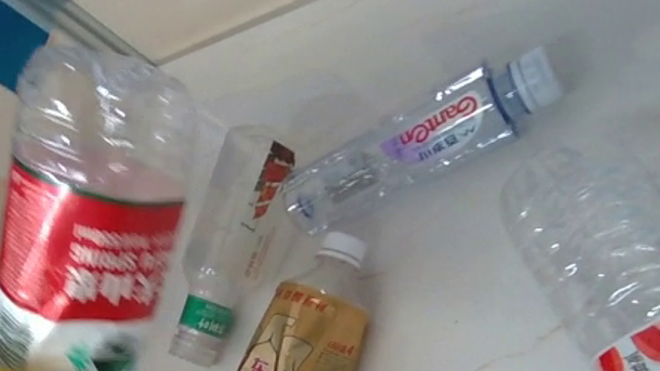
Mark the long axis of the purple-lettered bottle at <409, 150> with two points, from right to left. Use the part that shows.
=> <554, 71> and <290, 214>
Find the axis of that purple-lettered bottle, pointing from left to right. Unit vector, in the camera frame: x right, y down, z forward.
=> x=0.78, y=-0.41, z=-0.47
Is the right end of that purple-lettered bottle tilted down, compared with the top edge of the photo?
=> No.
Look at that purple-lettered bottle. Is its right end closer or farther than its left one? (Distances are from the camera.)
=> Closer.
